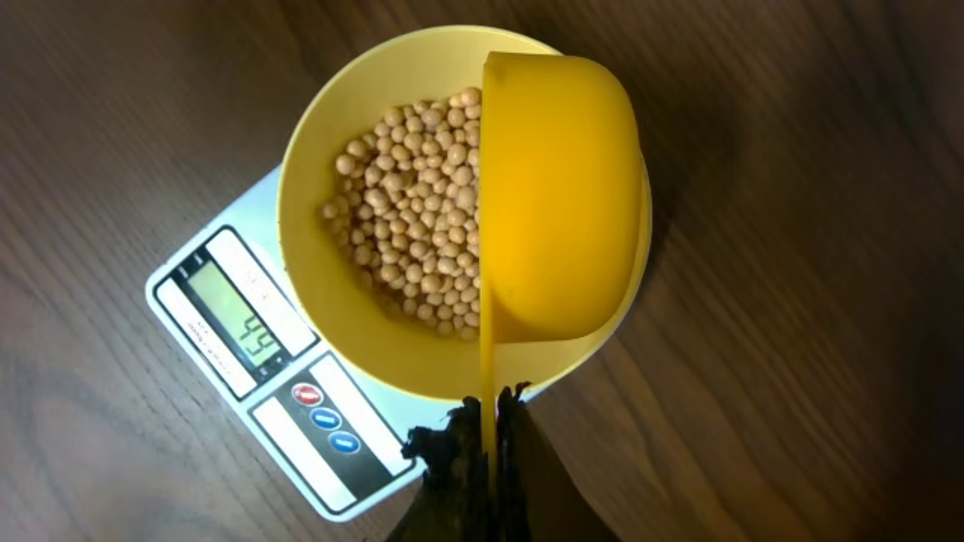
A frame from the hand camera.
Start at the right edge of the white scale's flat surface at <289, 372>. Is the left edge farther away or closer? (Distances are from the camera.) Farther away.
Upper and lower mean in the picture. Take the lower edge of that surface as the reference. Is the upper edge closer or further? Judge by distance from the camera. Closer.
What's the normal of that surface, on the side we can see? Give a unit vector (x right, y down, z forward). [-0.11, 0.18, -0.98]
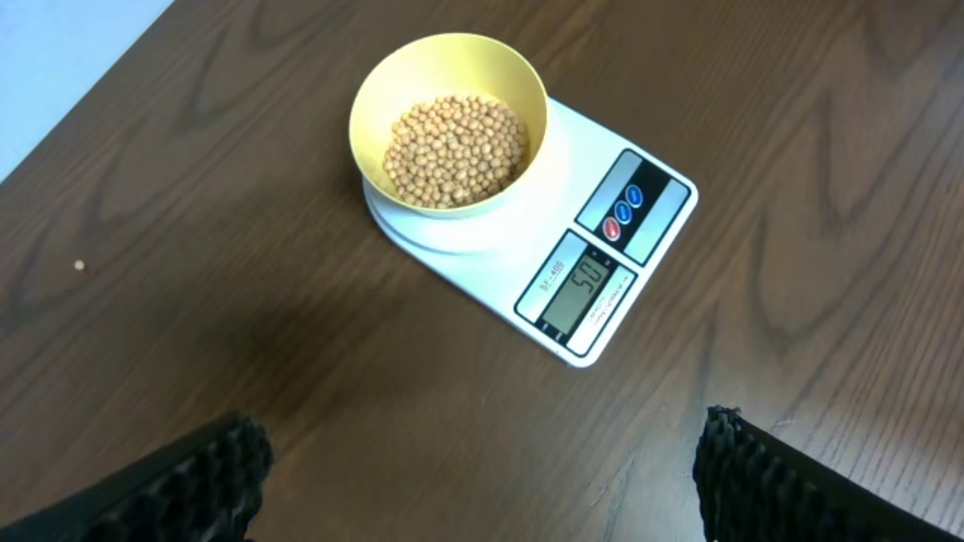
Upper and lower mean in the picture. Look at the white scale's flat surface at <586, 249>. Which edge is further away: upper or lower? The upper edge.
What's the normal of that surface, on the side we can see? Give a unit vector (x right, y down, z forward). [-0.01, -0.25, -0.97]
